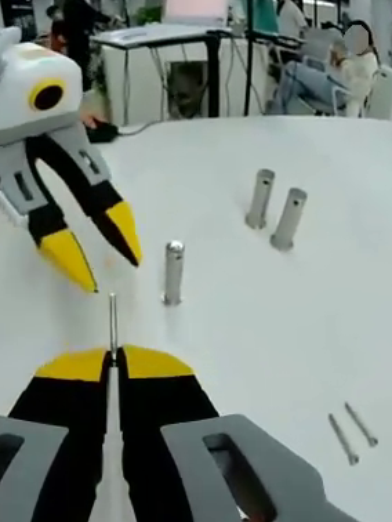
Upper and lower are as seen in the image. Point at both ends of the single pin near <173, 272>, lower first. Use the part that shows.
<171, 304> and <175, 240>
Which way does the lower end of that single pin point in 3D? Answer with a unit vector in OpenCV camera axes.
(-0.09, 0.69, 0.72)
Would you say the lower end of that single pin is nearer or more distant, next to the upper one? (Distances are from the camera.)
More distant
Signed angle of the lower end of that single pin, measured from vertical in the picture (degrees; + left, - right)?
4
